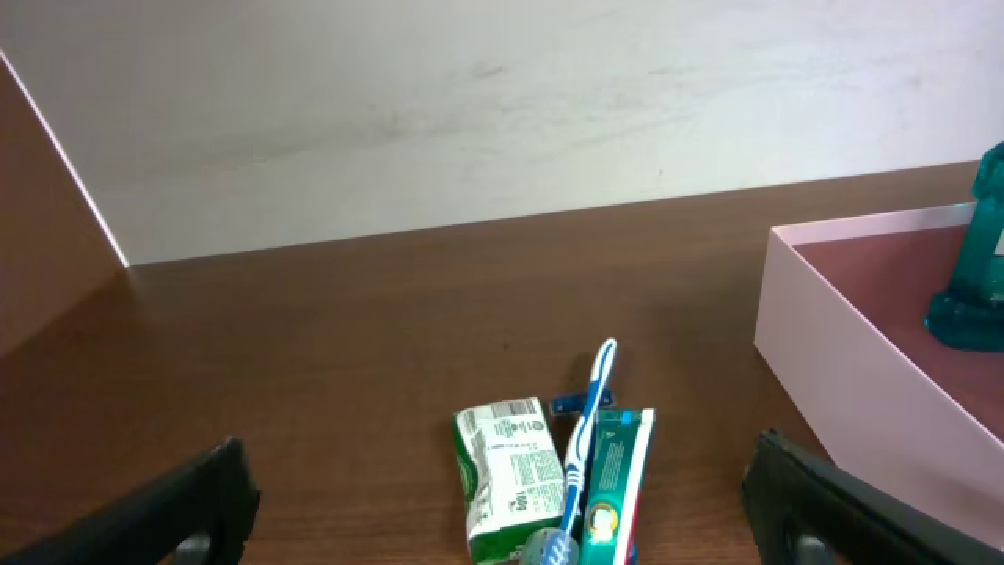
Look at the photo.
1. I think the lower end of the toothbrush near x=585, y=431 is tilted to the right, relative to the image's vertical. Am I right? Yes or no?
No.
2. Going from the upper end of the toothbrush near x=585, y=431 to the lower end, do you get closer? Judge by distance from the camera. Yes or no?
Yes.
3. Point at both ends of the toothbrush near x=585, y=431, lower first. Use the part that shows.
x=560, y=531 and x=607, y=338
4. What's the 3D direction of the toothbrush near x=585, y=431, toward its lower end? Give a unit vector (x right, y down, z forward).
x=-0.31, y=0.49, z=-0.82
